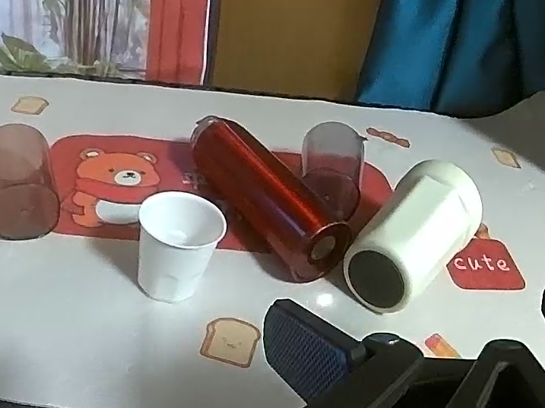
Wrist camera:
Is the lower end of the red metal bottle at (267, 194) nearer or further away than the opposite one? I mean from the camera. Nearer
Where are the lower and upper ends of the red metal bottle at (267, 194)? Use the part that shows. (334, 266) and (198, 123)
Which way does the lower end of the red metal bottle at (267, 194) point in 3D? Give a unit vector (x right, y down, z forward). (0.56, 0.58, -0.60)
